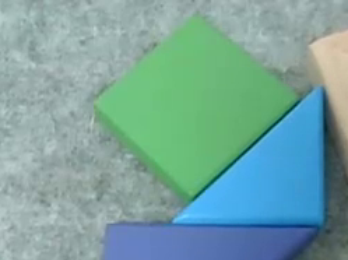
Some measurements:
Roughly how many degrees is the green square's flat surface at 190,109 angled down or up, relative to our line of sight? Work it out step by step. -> Normal (right, down, forward): (-0.07, -0.51, -0.86)
Result: 32° up
